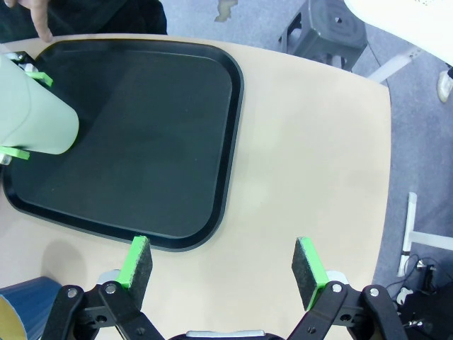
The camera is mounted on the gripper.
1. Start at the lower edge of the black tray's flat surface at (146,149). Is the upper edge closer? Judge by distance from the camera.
No.
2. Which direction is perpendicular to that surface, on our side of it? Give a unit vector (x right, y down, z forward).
x=0.05, y=-0.08, z=-1.00
